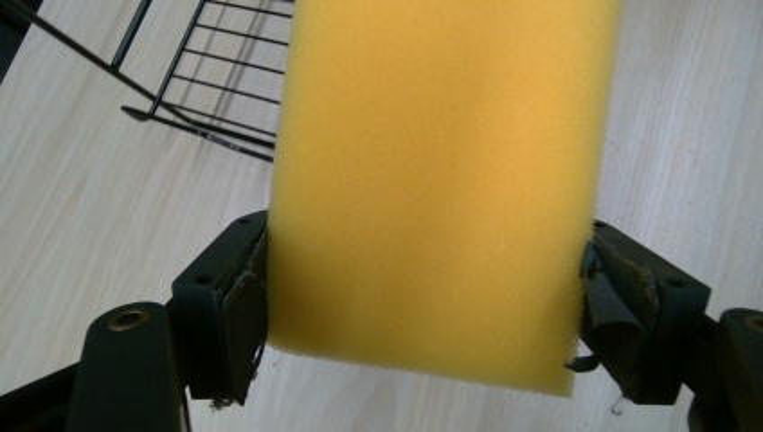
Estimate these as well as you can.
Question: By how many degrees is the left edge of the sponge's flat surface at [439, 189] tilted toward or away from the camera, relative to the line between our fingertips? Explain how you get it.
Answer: Normal (right, down, forward): x=-0.10, y=0.05, z=-0.99
Line between the fingertips: x=1.00, y=0.00, z=0.00
Result: away by 6 degrees

